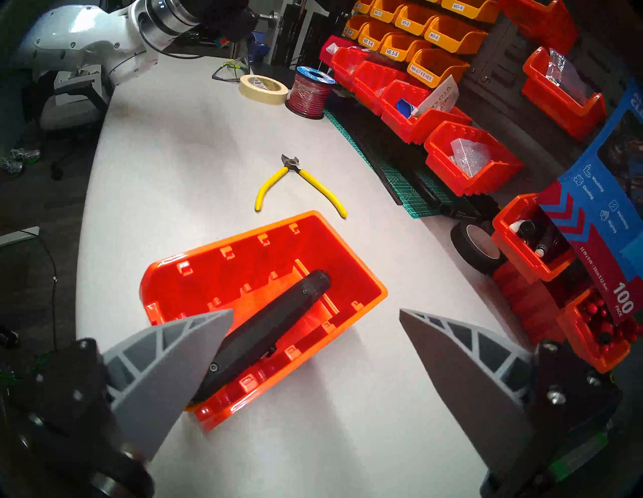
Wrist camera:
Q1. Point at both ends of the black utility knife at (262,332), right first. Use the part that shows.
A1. (325,272) and (187,400)

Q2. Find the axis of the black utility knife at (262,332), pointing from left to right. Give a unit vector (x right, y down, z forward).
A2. x=0.45, y=-0.33, z=0.83

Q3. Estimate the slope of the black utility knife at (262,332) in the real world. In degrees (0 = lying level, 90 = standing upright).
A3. 15 degrees.

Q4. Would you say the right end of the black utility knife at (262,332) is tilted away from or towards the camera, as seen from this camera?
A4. Away.

